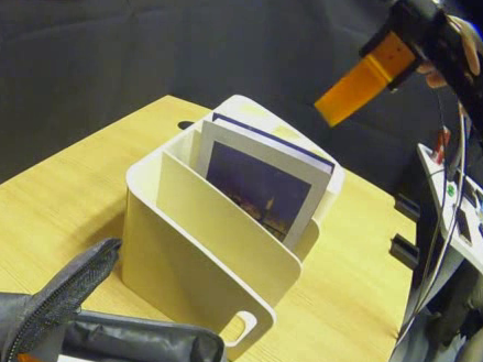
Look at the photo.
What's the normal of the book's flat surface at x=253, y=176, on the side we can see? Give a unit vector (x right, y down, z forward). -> x=-0.35, y=0.37, z=-0.86
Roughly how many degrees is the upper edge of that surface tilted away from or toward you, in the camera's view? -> 22° toward
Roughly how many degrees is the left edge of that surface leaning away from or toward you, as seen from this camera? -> 20° away
